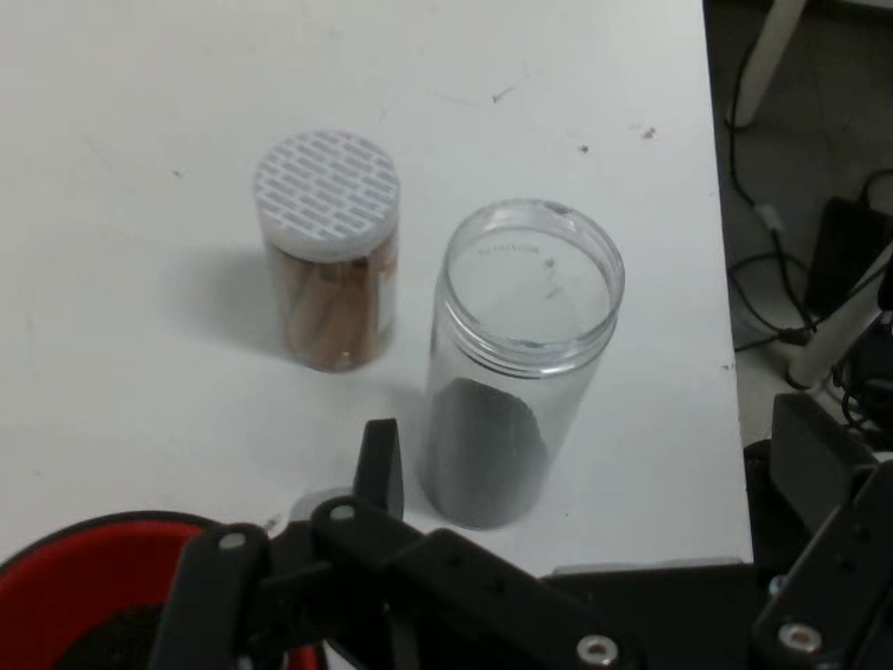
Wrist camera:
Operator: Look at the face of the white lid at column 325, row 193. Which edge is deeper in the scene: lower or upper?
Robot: upper
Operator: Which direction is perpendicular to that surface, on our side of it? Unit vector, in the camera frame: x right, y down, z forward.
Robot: x=0.08, y=-0.49, z=-0.87
